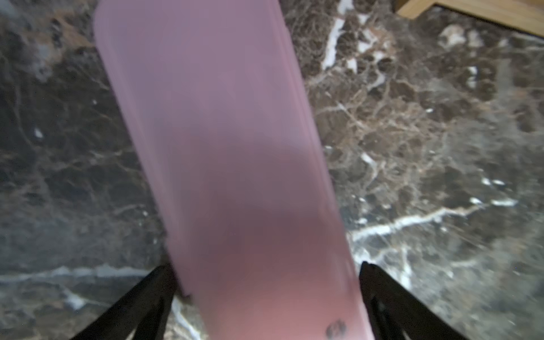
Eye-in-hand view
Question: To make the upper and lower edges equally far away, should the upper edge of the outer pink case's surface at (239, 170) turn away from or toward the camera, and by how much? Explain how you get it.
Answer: Normal (right, down, forward): [0.15, 0.08, -0.99]
Result: Turn it away from the camera by 5 deg

